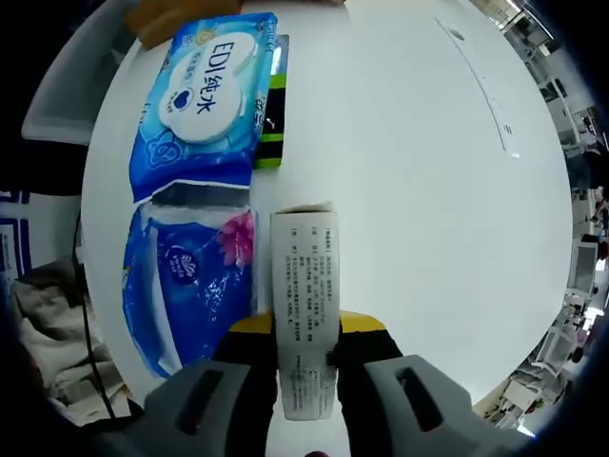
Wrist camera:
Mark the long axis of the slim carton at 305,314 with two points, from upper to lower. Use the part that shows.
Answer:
301,204 and 309,420
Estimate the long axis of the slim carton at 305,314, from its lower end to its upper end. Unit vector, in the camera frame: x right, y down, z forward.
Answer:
(-0.03, -1.00, 0.02)
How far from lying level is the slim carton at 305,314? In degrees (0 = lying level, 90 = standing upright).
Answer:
2 degrees
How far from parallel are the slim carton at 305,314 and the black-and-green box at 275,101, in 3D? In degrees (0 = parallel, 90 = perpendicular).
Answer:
3 degrees
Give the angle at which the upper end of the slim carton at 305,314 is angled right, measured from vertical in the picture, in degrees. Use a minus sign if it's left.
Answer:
-2
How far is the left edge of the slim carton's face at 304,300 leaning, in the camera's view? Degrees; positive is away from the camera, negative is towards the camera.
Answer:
-2
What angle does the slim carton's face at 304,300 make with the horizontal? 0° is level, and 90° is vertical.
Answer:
2 degrees
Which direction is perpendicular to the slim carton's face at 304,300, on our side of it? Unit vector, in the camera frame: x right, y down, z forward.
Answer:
(0.04, -0.03, -1.00)
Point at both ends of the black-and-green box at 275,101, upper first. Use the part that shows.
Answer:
285,34 and 270,169
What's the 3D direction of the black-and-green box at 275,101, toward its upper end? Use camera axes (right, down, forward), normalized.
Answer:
(0.02, -1.00, 0.01)
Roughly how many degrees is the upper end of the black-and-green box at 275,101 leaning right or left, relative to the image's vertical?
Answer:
right by 6 degrees
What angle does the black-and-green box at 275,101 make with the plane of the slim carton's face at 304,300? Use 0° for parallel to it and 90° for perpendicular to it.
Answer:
1 degree
